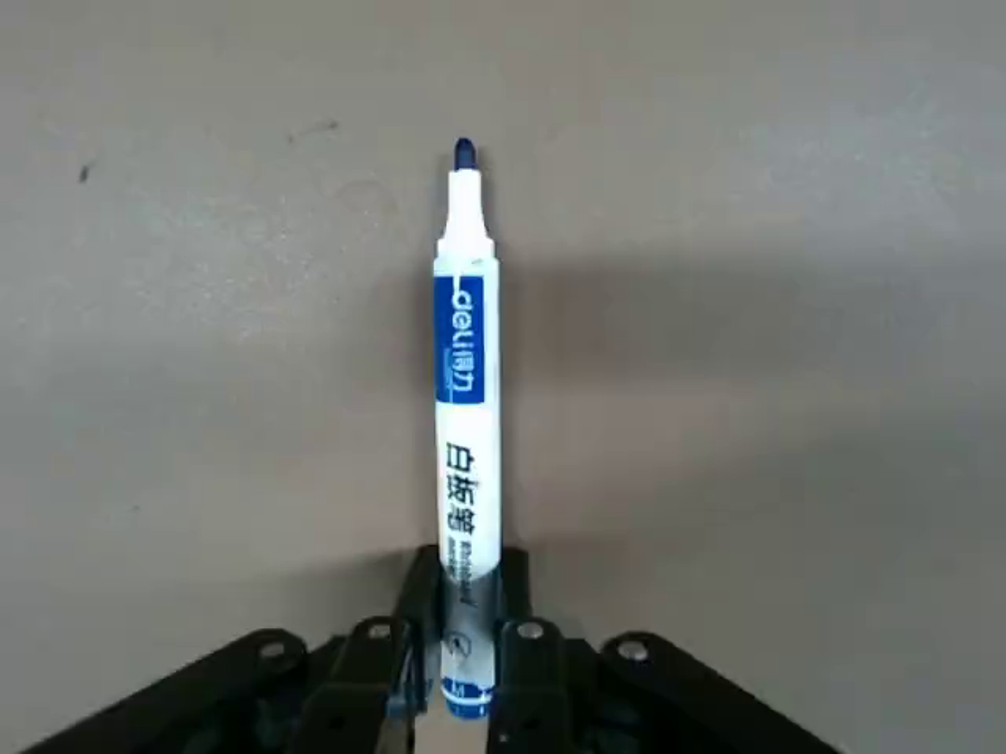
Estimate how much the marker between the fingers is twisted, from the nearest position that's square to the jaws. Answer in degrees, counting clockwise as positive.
0

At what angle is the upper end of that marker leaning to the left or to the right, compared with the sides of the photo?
left by 1 degree

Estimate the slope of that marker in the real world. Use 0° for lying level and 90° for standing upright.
1 degree

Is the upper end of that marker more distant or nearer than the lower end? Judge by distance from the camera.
nearer

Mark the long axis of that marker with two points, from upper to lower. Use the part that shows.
462,139 and 473,718

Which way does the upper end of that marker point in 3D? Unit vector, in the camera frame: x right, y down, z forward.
x=-0.01, y=-0.99, z=-0.11

